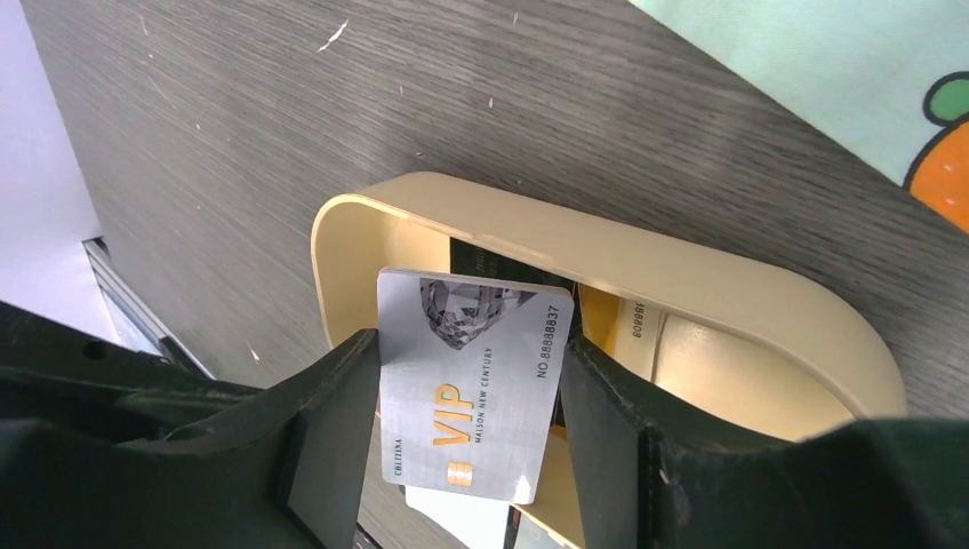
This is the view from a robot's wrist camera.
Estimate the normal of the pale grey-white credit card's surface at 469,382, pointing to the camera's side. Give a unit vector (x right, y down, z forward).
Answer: [-0.10, 0.45, -0.88]
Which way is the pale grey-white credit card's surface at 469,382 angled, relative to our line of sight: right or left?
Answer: left
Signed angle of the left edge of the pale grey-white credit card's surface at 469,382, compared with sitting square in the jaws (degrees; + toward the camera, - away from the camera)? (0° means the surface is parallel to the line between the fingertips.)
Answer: -7
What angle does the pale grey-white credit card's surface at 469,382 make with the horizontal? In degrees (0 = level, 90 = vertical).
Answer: 32 degrees
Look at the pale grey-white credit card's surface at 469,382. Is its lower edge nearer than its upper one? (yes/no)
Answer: no
